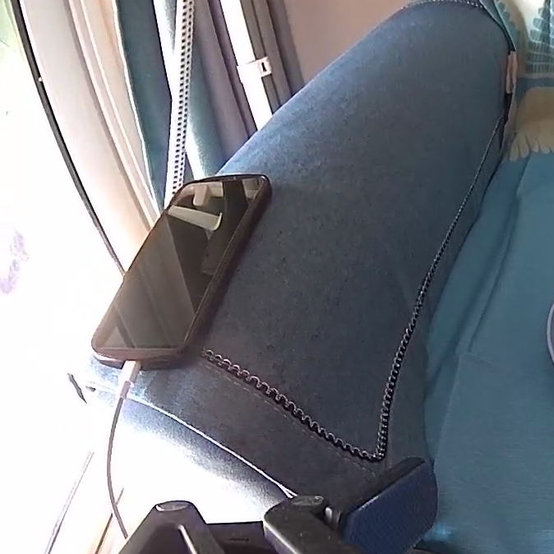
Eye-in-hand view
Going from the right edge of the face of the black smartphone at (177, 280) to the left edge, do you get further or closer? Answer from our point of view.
Further
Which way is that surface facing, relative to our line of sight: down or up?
Up
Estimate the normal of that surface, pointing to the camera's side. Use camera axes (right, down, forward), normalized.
(-0.23, -0.75, -0.62)
